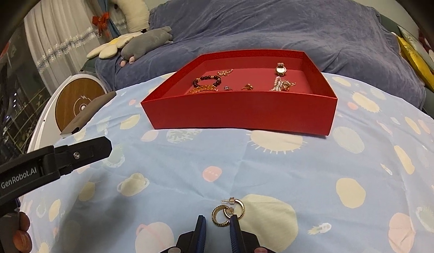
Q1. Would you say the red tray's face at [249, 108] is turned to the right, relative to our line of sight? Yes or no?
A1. no

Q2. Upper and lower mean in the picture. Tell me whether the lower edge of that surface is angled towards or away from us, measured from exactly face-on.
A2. away

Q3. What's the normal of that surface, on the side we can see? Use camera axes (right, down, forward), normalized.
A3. (-0.28, 0.62, -0.74)

